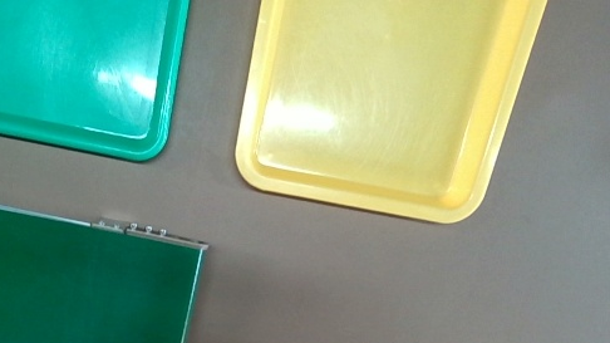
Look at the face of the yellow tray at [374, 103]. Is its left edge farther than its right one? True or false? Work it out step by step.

Normal (right, down, forward): [0.18, 0.02, -0.98]
Result: false

